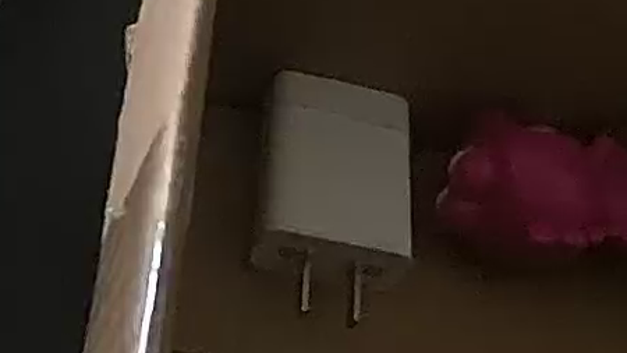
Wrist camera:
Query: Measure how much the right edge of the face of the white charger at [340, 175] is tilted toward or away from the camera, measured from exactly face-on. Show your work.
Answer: Normal (right, down, forward): (0.28, -0.42, -0.86)
Result: 19 degrees away
